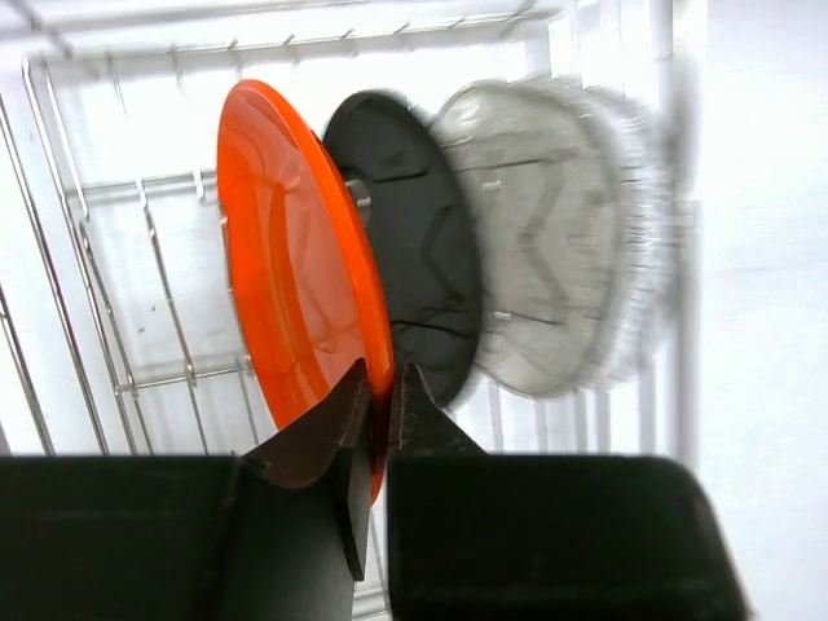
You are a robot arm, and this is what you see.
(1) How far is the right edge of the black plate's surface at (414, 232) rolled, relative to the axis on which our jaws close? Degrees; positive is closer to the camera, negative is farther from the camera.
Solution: 53
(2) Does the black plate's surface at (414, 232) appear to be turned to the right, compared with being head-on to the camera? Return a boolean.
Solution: false
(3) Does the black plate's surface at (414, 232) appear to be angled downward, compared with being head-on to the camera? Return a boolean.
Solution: true
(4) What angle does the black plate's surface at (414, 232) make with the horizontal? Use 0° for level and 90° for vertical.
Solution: 64 degrees
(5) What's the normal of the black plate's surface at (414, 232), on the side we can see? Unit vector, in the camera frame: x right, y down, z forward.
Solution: x=-0.80, y=0.25, z=-0.55
